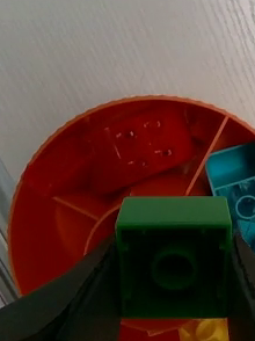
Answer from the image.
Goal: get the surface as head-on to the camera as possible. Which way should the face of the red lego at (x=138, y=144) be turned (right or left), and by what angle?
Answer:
0°
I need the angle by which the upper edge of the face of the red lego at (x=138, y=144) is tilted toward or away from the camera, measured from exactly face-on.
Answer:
toward the camera by 7°
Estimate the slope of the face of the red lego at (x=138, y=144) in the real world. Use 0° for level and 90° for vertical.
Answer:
8°
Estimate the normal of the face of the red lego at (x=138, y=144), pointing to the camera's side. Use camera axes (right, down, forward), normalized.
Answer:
x=-0.02, y=0.18, z=-0.98
